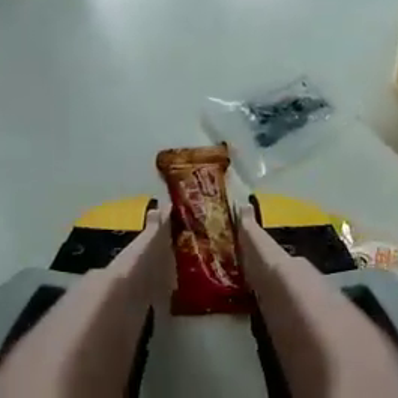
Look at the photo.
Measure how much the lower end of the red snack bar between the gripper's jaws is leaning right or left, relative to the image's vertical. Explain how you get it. Ends: lower (215, 316); upper (190, 147)
Result: 8 deg right.
